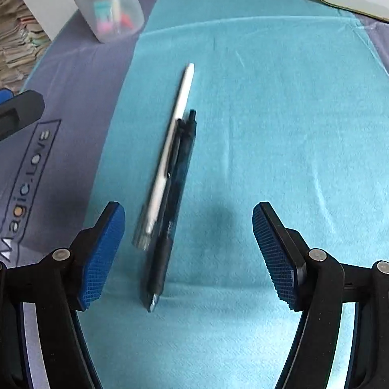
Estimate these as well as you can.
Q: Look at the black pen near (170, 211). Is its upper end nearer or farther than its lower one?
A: Farther.
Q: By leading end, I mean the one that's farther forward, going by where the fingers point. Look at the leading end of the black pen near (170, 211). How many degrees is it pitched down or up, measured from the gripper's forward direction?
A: 46 degrees up.
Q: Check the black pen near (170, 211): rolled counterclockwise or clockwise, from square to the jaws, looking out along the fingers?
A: Clockwise.
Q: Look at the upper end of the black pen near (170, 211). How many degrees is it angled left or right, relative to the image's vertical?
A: 11 degrees right.
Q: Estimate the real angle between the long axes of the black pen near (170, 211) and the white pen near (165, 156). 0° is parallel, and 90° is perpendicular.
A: 3 degrees.
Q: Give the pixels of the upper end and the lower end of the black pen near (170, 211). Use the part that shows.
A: (190, 109) and (151, 312)
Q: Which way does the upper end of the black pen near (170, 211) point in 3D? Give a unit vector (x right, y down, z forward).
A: x=0.15, y=-0.94, z=0.29
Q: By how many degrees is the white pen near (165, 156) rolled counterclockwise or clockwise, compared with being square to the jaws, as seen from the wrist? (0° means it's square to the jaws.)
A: 15 degrees clockwise.
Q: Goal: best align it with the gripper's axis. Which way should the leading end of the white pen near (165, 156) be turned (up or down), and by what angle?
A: Turn it 48 degrees down.
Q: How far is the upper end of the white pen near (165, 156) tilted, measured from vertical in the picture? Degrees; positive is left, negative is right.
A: -15
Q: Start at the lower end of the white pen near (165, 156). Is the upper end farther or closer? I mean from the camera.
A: Farther.
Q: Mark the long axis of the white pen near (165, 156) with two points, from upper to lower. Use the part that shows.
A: (191, 63) and (142, 249)
